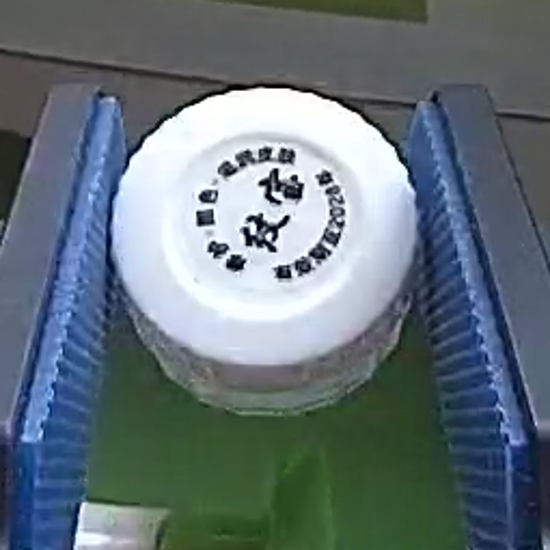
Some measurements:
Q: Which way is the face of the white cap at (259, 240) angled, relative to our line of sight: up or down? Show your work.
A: Normal (right, down, forward): x=-0.08, y=-0.19, z=-0.98
Result: up
